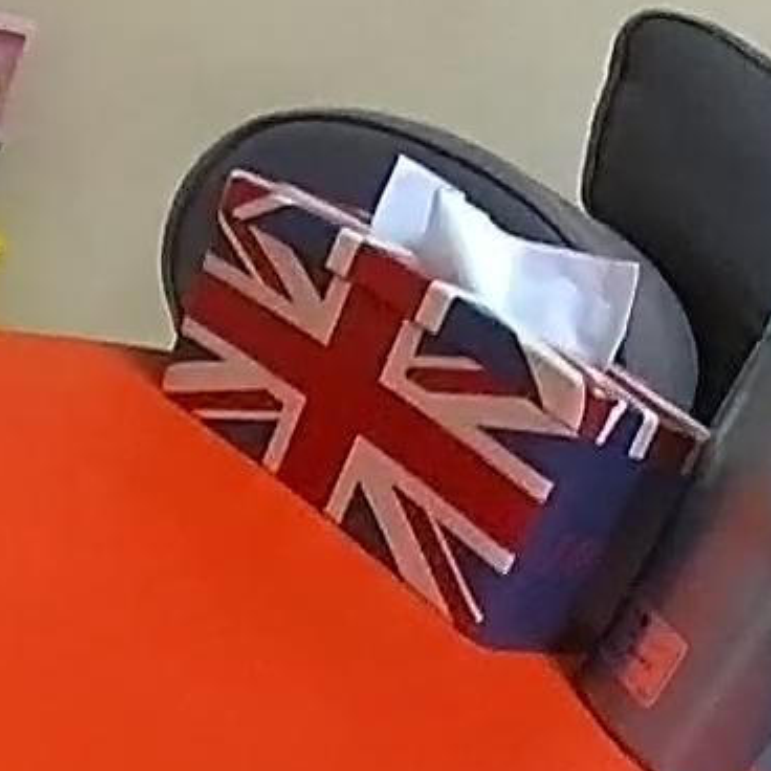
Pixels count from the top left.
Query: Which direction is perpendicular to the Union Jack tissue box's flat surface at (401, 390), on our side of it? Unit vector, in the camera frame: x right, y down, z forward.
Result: [-0.58, -0.09, -0.81]
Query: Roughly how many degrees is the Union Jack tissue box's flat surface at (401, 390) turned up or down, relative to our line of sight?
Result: 6° up.
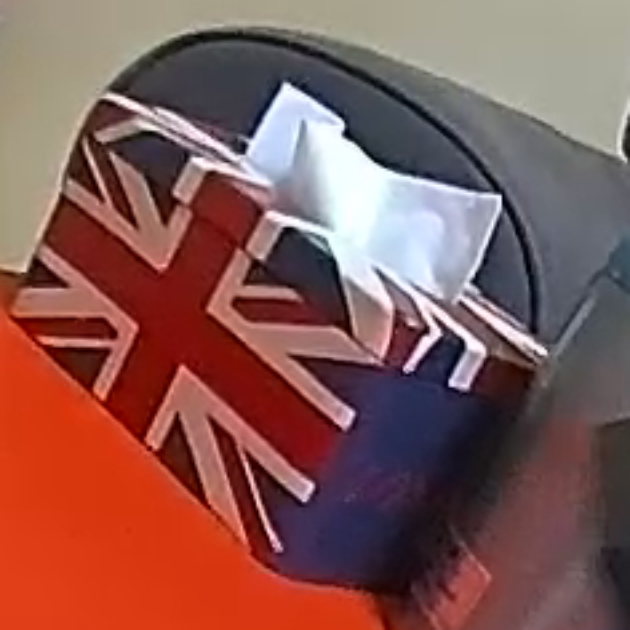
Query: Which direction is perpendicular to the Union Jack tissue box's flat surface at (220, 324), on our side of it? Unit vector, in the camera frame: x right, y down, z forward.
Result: [-0.64, -0.16, -0.75]
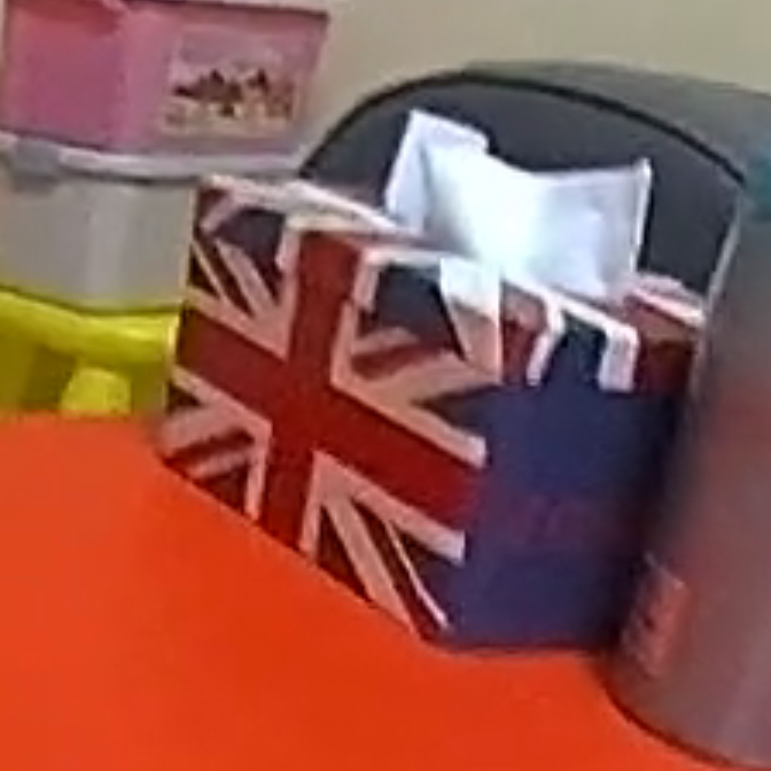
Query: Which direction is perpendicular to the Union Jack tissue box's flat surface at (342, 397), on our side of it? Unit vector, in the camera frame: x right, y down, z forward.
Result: [-0.82, -0.02, -0.57]
